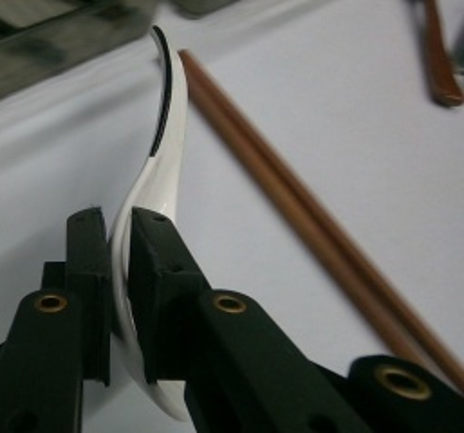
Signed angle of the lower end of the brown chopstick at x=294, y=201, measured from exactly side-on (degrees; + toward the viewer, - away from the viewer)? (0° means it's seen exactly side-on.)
7

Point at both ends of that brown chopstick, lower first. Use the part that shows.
x=456, y=390 and x=173, y=58

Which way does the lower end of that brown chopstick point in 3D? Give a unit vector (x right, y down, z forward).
[0.57, 0.81, -0.15]

